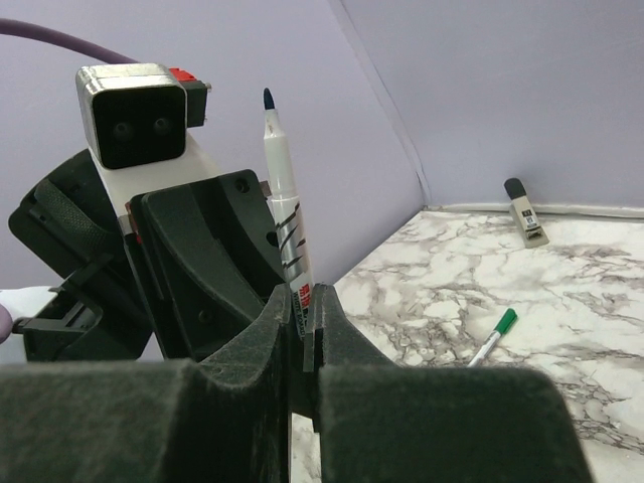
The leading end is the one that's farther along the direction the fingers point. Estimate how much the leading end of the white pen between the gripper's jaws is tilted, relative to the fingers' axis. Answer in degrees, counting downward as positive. -47
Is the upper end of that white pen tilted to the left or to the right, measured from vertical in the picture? Left.
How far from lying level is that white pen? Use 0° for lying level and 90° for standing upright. 66 deg.
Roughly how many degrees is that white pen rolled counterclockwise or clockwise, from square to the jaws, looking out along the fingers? CCW by 12 deg.
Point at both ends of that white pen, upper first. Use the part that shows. [266, 88] and [308, 337]
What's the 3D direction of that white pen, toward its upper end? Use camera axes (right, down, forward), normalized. [-0.16, -0.98, -0.13]
